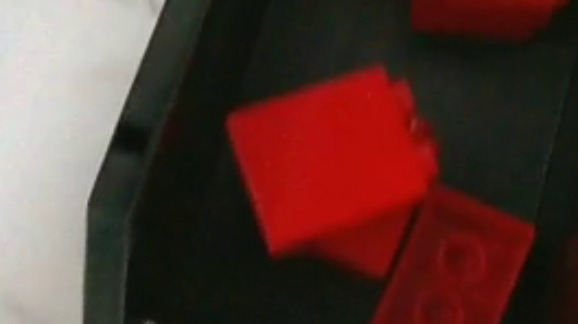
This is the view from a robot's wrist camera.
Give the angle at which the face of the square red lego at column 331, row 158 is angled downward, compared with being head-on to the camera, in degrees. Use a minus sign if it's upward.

-14

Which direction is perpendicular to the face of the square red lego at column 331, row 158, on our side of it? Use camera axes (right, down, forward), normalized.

[-0.01, -0.23, -0.97]

